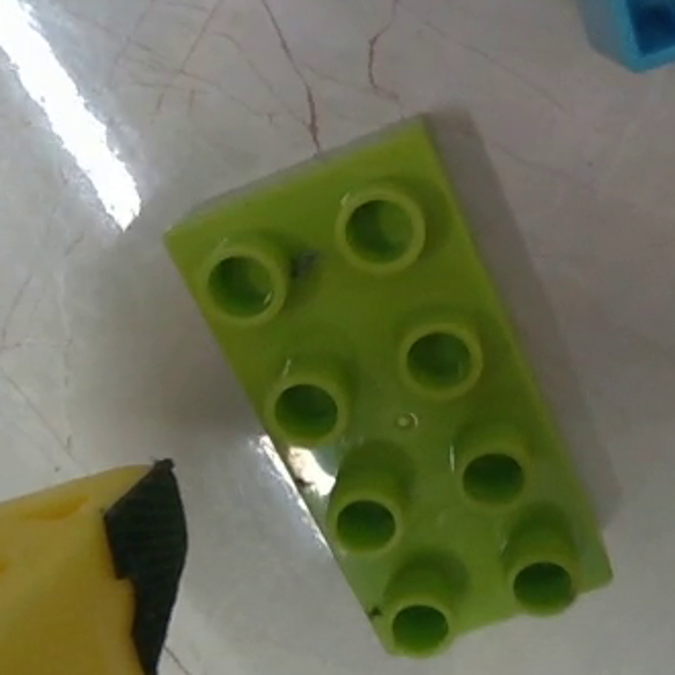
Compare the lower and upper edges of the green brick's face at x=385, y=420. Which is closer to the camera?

The upper edge.

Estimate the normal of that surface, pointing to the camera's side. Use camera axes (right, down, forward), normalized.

(-0.10, 0.41, -0.91)

